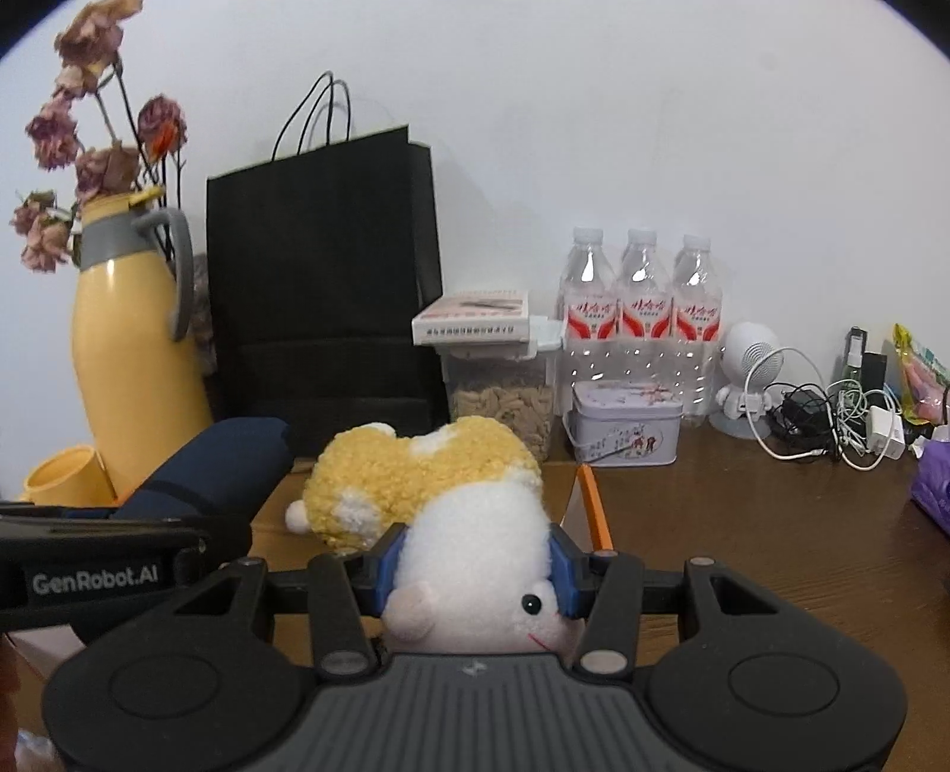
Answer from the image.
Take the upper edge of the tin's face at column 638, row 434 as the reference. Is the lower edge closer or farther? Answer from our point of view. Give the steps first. Normal (right, down, forward): (0.00, 0.26, -0.97)
Result: Farther
